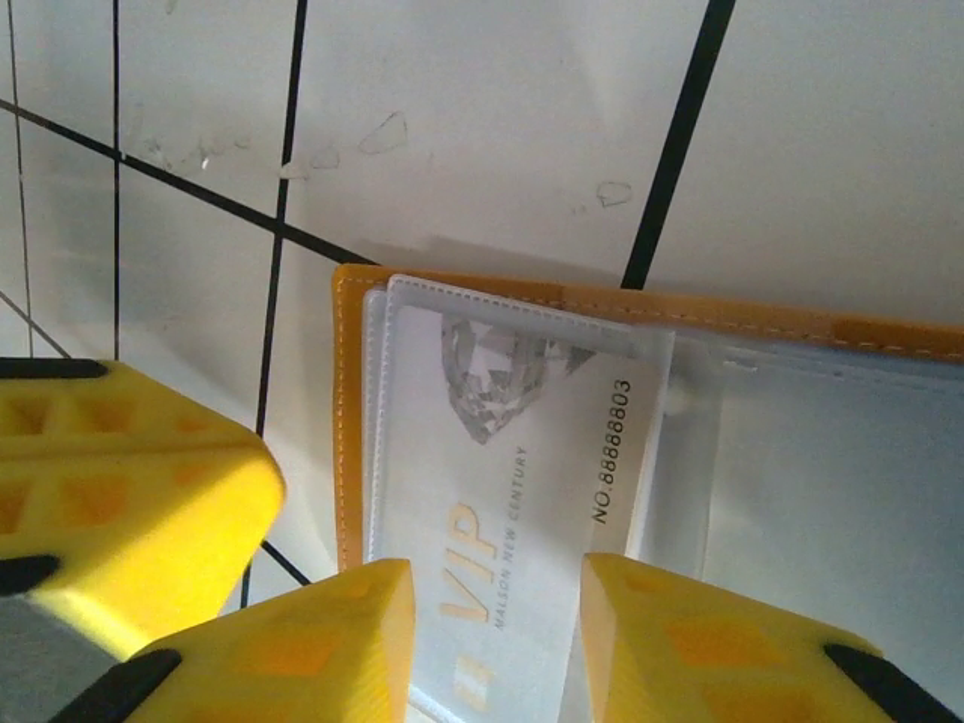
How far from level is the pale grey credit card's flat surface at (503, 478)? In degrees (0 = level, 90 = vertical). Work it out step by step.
Normal (right, down, forward): x=-0.59, y=0.14, z=-0.80
Up: x=-0.61, y=0.15, z=-0.78
Result: 2 deg

